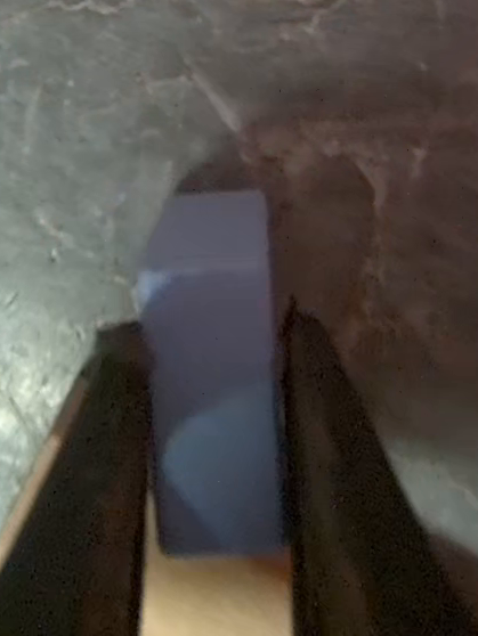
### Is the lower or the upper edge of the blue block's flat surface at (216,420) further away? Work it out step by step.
Normal (right, down, forward): (0.02, 0.33, -0.94)
Result: the lower edge

